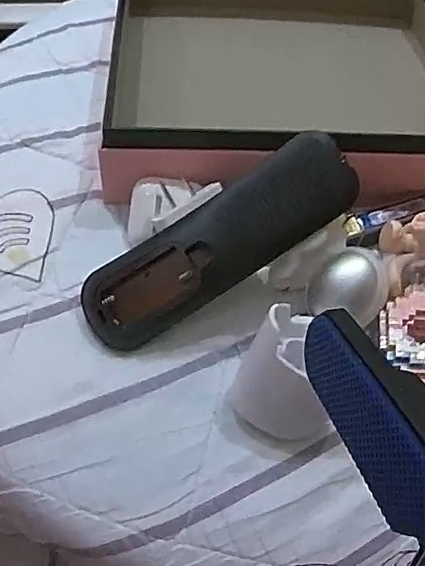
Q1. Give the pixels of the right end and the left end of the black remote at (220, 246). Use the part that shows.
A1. (343, 155) and (92, 330)

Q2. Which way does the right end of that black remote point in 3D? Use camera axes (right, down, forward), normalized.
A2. x=0.83, y=-0.55, z=-0.08

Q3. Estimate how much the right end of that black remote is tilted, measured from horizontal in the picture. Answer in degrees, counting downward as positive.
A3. -35

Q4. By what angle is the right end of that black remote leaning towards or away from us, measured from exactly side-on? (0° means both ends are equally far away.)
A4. 2° towards

